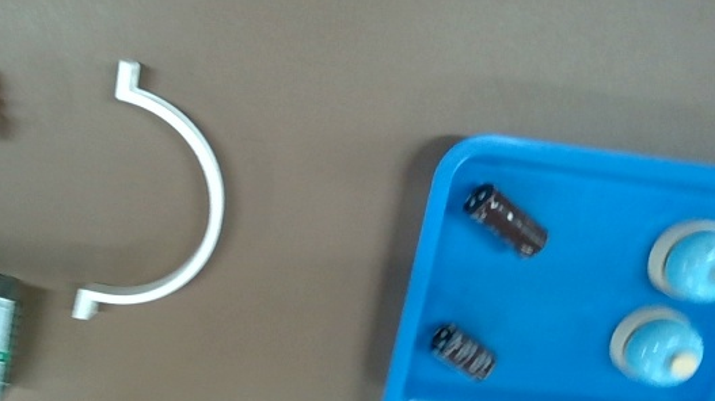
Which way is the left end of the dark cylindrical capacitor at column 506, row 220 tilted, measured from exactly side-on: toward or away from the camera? toward
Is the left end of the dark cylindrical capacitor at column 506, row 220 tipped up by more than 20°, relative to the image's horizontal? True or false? true
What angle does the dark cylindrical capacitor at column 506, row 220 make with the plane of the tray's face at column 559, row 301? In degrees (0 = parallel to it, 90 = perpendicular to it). 2°
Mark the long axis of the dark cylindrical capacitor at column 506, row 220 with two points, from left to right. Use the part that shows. column 471, row 192 and column 542, row 248
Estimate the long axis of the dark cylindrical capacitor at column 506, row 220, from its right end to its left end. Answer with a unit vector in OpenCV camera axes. x=-0.78, y=-0.59, z=-0.22
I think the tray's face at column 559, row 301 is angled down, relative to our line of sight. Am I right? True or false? true
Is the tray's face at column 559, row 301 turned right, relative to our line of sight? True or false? true
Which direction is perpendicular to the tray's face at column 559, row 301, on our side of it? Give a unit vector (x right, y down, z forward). x=0.15, y=0.22, z=-0.96
